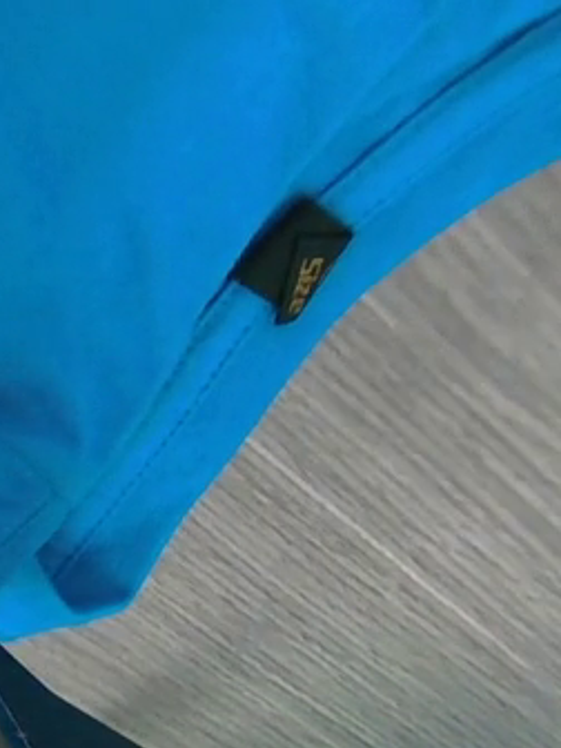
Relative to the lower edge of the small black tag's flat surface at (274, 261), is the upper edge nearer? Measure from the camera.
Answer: Yes.
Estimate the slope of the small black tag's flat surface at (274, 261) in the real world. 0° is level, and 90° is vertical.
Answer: 6°.
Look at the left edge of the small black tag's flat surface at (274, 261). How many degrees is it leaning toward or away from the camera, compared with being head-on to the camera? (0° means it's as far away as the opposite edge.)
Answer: 21° toward.
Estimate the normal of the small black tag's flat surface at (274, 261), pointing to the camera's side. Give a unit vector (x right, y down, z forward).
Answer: [0.33, 0.45, -0.83]
